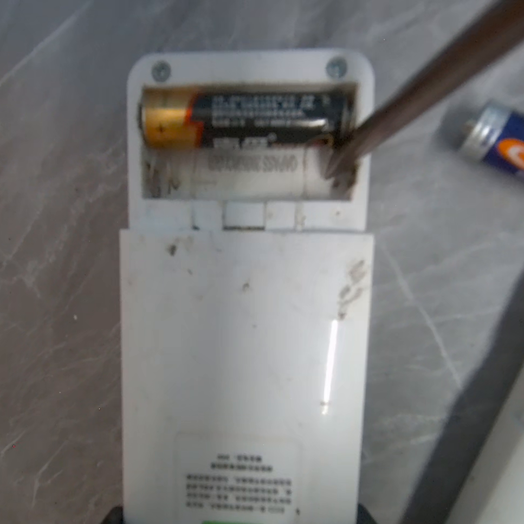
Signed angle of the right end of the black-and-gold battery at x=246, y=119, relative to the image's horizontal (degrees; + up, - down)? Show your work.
Ends: right x=352, y=118; left x=141, y=121
Result: 1
